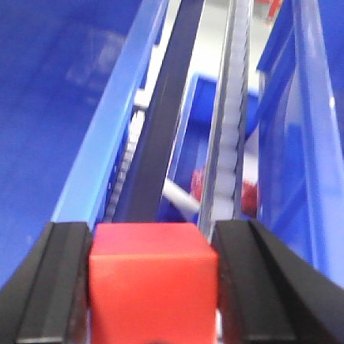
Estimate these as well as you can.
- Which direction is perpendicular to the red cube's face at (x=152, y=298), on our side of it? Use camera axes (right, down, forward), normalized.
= x=0.10, y=0.28, z=-0.96
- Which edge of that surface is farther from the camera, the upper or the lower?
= Lower
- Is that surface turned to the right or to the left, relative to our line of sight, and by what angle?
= Right by 4 degrees
